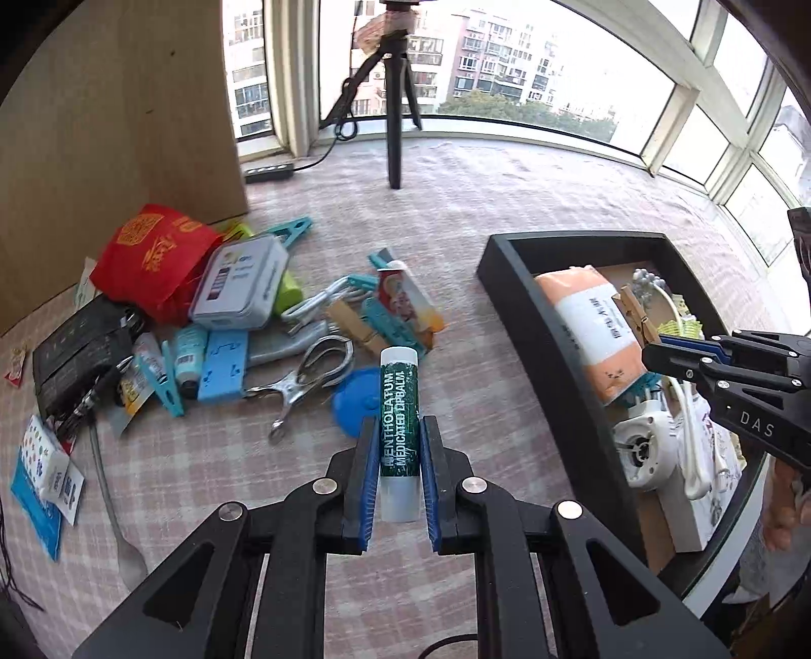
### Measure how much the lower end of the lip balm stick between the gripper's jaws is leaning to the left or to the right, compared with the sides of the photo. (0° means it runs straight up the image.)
1 degree to the right

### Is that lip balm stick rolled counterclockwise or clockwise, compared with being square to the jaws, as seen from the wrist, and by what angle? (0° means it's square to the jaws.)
2 degrees counterclockwise

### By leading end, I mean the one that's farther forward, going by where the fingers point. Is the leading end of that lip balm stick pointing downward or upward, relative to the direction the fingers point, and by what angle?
53 degrees upward

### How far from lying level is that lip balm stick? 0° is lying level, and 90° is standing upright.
6 degrees

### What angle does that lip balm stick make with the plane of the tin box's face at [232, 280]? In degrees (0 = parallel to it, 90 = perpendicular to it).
2 degrees

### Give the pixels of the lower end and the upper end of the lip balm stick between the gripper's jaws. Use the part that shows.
[402, 523] and [397, 345]

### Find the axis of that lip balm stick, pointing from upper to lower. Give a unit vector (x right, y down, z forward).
[0.03, 0.91, -0.41]

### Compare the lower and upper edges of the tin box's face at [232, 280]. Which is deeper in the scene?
The upper edge

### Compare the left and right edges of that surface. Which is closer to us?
The right edge

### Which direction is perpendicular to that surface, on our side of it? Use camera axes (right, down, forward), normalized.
[-0.23, -0.42, -0.88]

